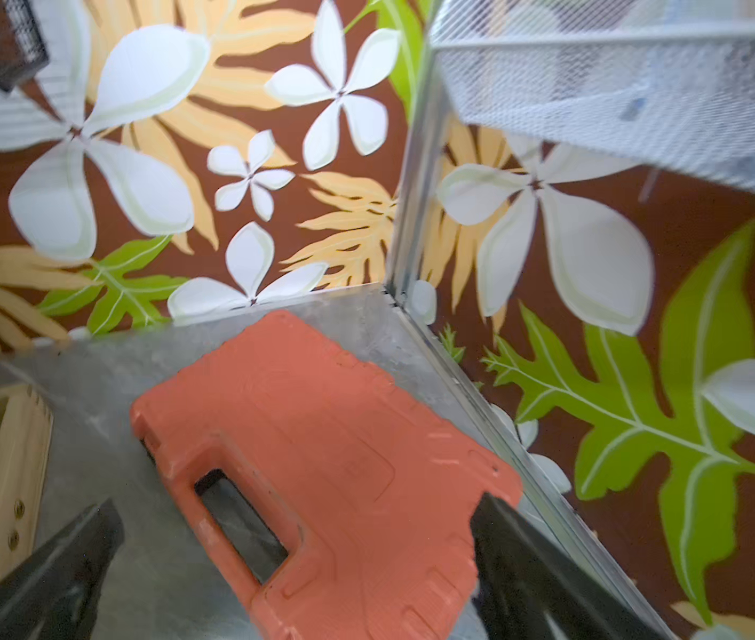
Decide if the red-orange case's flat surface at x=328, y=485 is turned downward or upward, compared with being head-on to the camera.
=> Upward.
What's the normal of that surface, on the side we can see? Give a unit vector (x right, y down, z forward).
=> [0.14, -0.76, -0.63]
